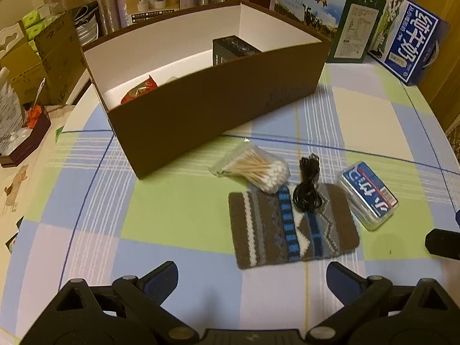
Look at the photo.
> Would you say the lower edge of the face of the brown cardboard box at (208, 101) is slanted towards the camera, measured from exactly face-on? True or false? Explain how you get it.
Normal (right, down, forward): (0.58, 0.68, -0.45)
Result: False
